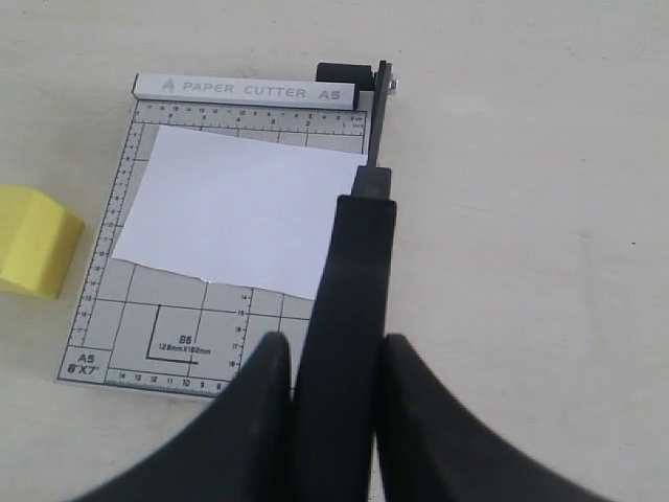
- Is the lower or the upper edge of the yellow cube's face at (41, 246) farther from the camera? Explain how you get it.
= Normal (right, down, forward): [0.97, 0.14, -0.18]
Result: The lower edge.
